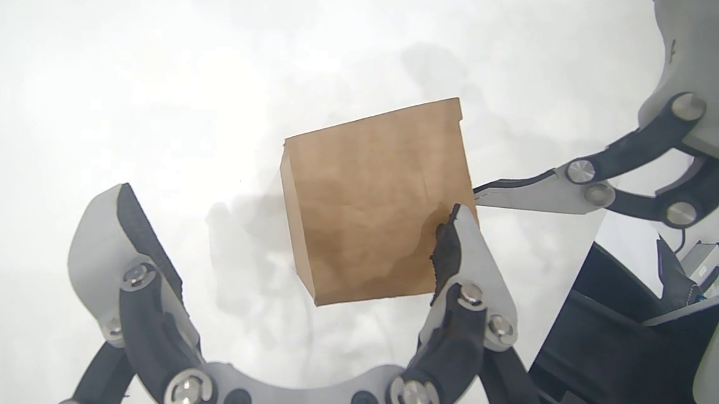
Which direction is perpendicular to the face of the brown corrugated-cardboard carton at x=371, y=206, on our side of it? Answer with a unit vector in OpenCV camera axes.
x=0.05, y=0.00, z=-1.00
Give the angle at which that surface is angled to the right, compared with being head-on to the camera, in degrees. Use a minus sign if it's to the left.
5
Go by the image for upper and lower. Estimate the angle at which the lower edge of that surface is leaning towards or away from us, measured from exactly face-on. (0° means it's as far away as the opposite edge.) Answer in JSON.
{"direction": "away", "degrees": 1}
